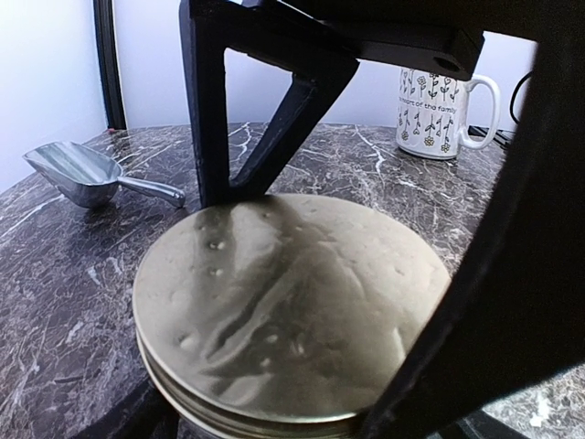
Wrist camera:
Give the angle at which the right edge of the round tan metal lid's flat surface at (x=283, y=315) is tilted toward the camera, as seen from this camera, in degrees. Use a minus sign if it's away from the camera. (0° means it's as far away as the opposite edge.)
-1
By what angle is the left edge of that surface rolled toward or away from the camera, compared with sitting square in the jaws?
Toward by 2 degrees.
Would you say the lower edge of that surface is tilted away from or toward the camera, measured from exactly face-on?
Toward.
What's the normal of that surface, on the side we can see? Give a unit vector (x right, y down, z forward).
x=0.02, y=-0.87, z=-0.50
